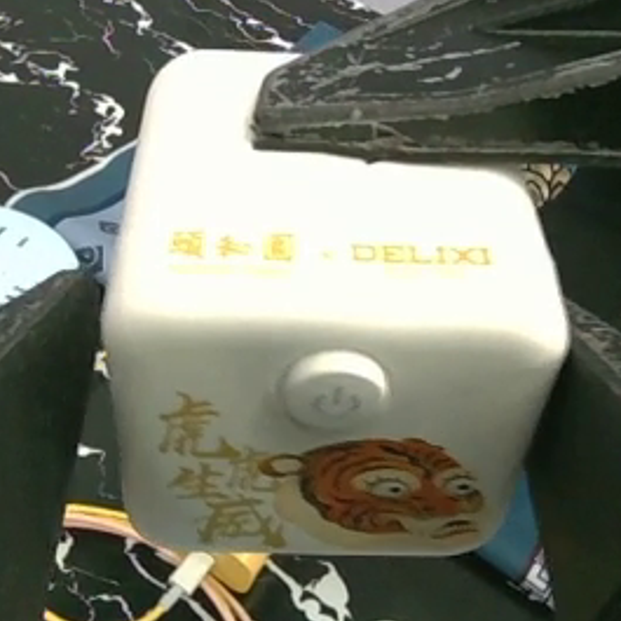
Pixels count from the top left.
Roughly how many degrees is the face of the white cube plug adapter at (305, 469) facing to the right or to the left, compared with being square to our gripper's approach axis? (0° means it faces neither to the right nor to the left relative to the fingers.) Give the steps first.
Normal (right, down, forward): x=0.01, y=0.72, z=-0.70
Fingers: x=0.01, y=-0.84, z=0.54
Result: 1 degree right

